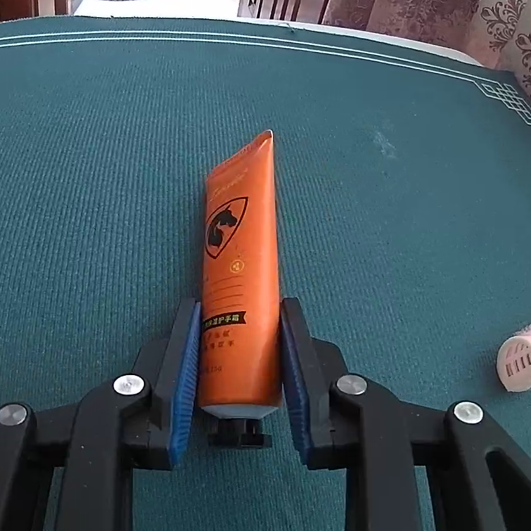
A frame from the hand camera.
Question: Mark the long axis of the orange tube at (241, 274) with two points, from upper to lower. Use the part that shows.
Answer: (242, 130) and (239, 418)

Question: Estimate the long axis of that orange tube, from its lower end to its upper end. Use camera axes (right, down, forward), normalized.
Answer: x=-0.02, y=-0.88, z=0.47

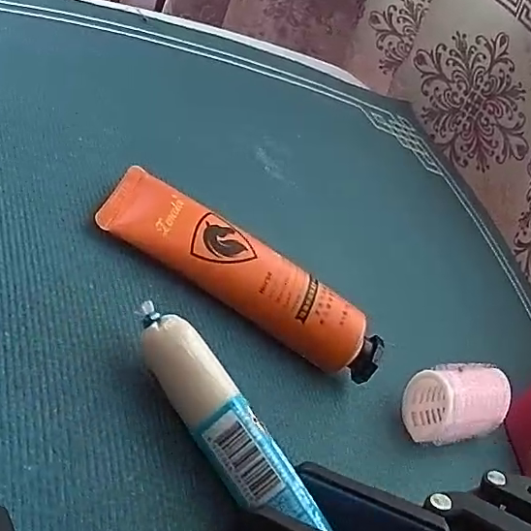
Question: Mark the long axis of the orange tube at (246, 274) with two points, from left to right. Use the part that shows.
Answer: (107, 190) and (376, 367)

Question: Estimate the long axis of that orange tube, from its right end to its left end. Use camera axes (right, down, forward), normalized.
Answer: x=-0.85, y=-0.51, z=-0.11

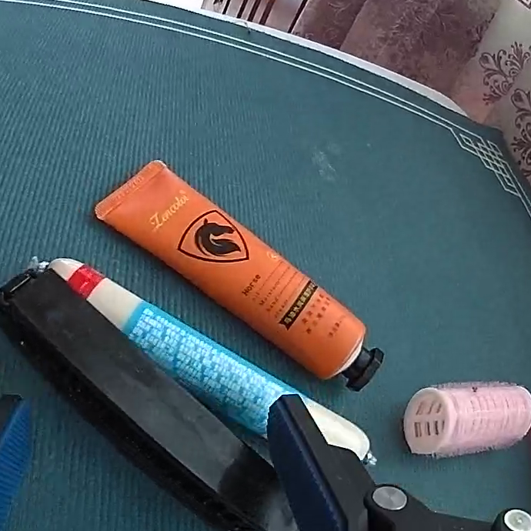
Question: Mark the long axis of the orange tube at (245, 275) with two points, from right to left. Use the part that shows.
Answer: (372, 375) and (114, 179)

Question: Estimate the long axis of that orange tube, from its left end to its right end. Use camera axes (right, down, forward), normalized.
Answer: x=0.80, y=0.59, z=-0.08

